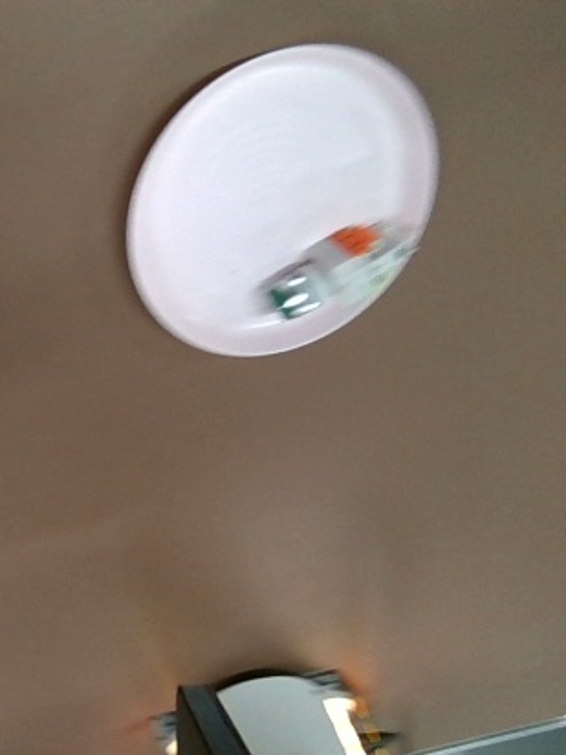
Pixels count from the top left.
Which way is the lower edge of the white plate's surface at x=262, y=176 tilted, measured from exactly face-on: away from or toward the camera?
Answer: Away
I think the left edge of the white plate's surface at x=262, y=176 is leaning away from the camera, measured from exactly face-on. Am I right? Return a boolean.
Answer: False
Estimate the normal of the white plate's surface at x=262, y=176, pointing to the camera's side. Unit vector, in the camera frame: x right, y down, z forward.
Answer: [0.39, 0.49, -0.78]
